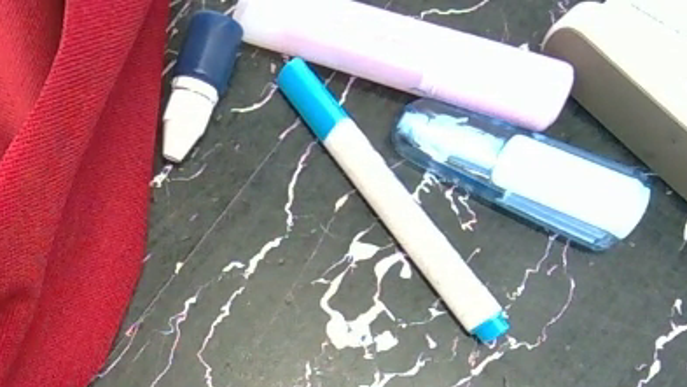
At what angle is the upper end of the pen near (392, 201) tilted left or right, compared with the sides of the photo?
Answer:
Left by 38 deg.
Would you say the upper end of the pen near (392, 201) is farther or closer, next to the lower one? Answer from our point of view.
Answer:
Farther.
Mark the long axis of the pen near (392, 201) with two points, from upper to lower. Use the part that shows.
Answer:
(284, 65) and (499, 337)
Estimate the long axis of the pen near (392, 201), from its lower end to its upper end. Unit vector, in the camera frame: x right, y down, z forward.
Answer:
(-0.61, -0.76, 0.23)
